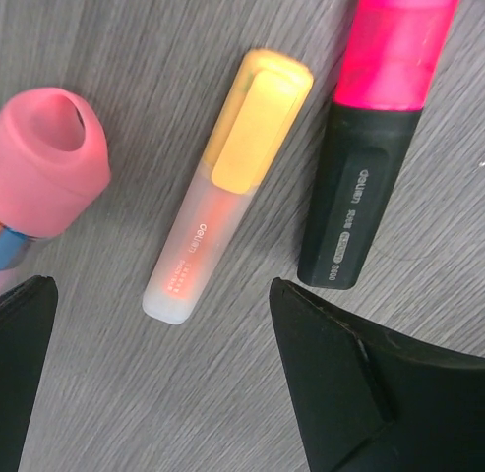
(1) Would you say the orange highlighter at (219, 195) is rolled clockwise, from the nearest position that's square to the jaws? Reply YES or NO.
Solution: YES
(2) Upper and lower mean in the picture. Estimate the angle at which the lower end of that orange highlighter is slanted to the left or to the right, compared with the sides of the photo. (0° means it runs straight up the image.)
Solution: to the left by 25 degrees
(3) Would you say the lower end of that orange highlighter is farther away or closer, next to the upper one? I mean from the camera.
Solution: farther away
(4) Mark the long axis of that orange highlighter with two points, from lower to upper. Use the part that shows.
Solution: (160, 321) and (284, 54)
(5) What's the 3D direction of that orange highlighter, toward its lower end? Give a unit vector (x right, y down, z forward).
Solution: [-0.41, 0.77, 0.48]
